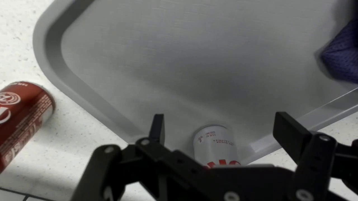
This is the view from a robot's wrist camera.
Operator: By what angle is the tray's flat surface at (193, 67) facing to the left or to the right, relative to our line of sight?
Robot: Right by 5 deg.
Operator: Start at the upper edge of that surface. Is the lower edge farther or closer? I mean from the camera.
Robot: Farther.
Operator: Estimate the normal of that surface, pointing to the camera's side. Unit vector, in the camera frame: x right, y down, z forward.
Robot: (0.01, 0.53, -0.85)
